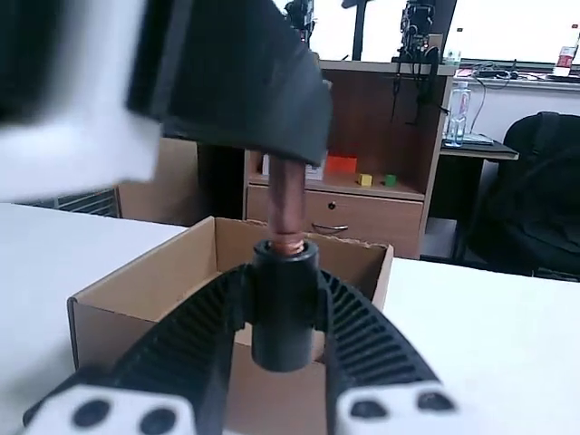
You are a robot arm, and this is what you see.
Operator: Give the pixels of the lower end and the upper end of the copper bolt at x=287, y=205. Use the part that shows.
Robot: x=285, y=255 and x=288, y=156
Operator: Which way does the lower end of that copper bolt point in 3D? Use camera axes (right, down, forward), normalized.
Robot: [-0.03, 0.99, 0.12]
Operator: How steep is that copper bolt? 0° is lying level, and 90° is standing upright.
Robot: 77°
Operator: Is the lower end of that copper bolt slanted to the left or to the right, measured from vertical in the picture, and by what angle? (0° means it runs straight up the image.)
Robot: left by 2°
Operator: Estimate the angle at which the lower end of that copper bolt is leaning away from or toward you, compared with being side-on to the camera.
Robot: away by 6°
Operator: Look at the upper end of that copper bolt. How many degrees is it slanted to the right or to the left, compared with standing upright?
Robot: left by 1°
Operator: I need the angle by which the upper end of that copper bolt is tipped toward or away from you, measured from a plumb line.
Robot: away by 13°
